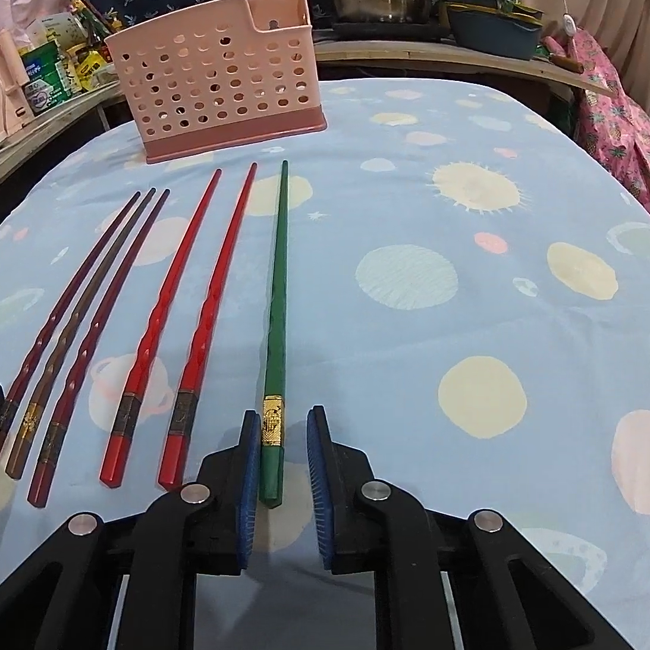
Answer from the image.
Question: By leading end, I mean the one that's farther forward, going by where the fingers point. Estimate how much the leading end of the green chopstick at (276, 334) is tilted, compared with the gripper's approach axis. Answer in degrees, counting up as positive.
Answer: 35

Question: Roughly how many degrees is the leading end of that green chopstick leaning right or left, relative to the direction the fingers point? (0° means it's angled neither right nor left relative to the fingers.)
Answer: 1 deg right

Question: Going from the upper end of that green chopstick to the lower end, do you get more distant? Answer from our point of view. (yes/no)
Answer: no

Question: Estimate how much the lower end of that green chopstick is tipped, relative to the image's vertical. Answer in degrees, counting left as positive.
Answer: 2

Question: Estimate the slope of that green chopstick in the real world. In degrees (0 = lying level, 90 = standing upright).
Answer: 1 deg

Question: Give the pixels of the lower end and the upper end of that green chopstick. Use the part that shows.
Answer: (270, 507) and (285, 160)

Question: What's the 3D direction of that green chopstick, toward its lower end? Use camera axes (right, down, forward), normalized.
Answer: (0.05, 0.76, -0.65)

